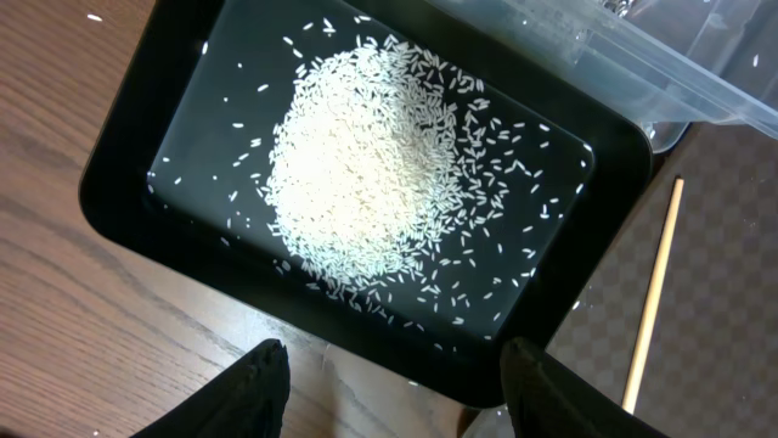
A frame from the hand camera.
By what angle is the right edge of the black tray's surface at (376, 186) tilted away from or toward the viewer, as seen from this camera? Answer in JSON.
{"direction": "away", "degrees": 1}
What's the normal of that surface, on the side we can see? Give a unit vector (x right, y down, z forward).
[0.04, 0.16, -0.99]
